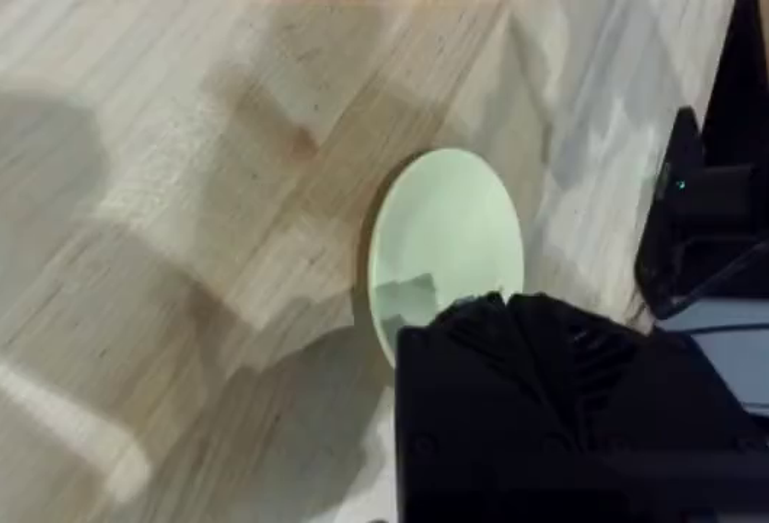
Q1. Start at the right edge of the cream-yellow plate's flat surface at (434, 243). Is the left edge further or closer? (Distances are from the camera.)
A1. closer

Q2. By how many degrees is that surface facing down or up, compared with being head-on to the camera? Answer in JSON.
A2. {"direction": "down", "degrees": 2}

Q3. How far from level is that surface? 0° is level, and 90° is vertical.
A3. 3 degrees

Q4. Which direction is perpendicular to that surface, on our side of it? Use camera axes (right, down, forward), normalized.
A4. x=0.70, y=0.05, z=-0.71

